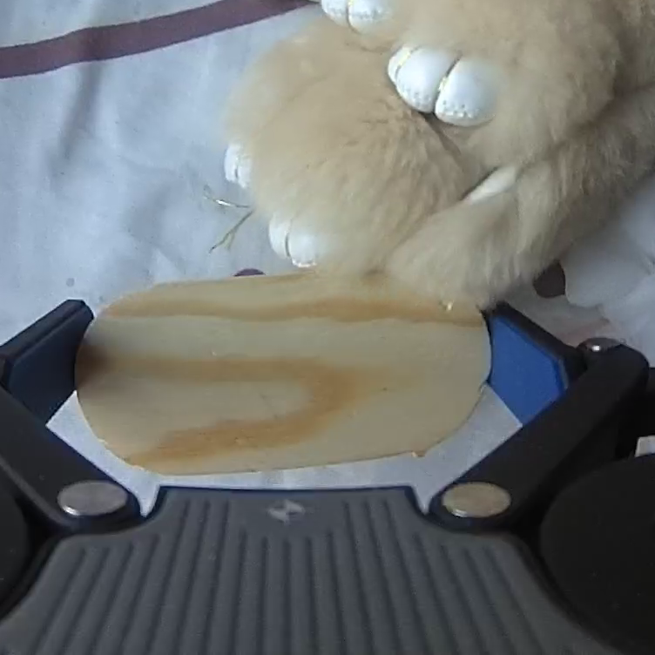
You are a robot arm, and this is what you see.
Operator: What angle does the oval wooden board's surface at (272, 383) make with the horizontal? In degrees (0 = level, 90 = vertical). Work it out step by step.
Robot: Normal (right, down, forward): x=0.07, y=0.30, z=-0.95
Up: x=0.06, y=0.01, z=-1.00
Result: 17 degrees
